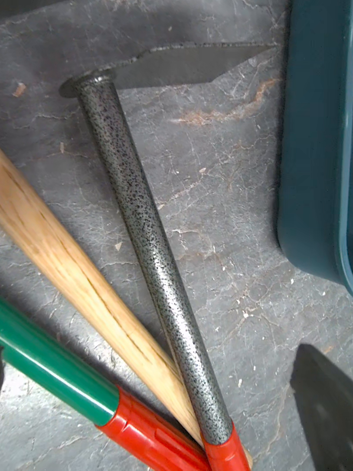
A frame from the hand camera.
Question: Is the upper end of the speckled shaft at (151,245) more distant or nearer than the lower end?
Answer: nearer

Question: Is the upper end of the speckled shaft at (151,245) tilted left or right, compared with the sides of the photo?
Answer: left

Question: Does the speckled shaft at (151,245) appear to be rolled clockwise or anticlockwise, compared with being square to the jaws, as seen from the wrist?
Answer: anticlockwise

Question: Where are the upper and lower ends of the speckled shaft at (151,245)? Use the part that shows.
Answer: (91,75) and (221,443)

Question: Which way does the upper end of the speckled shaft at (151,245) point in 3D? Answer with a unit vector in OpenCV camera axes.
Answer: [-0.32, -0.90, -0.30]

